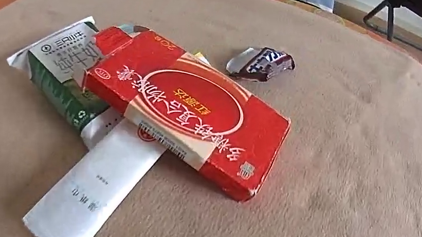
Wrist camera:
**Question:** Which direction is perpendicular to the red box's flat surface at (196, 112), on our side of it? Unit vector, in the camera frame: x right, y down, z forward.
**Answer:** (0.37, -0.54, -0.75)

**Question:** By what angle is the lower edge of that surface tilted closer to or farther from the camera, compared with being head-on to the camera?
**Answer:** 36 degrees closer to the camera

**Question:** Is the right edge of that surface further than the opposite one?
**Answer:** yes

